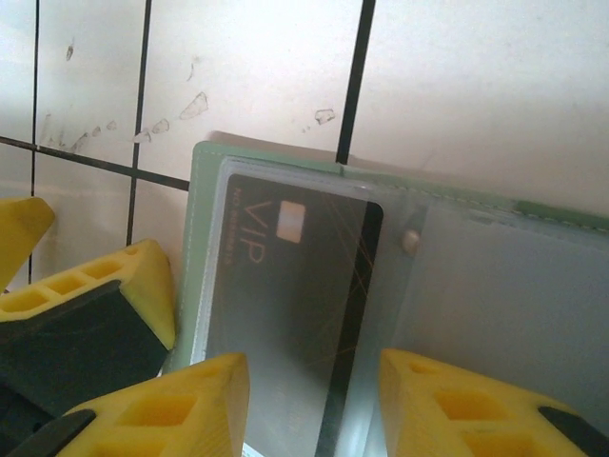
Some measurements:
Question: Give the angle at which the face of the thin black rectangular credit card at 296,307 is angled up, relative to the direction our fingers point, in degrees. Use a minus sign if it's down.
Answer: 24

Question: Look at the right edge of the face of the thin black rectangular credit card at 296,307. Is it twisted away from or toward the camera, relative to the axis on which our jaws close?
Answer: Toward

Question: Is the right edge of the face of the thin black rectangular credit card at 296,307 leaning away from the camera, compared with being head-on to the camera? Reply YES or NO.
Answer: NO

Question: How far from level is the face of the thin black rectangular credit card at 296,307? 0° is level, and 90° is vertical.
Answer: 2 deg

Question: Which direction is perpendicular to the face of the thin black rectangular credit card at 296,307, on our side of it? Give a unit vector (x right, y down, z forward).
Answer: x=-0.53, y=0.03, z=-0.85

